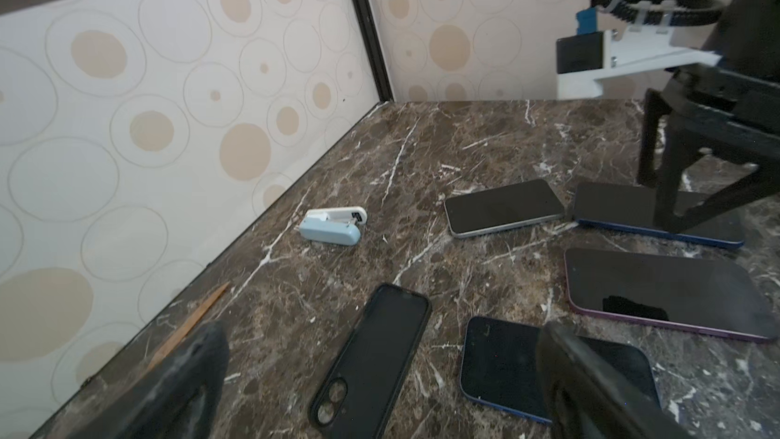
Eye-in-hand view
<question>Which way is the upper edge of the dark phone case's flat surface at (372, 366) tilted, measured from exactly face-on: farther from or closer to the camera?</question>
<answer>farther from the camera</answer>
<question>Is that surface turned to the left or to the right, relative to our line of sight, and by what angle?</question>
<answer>19° to the left</answer>
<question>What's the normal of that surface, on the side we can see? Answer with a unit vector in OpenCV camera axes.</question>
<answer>x=-0.26, y=-0.70, z=-0.67</answer>
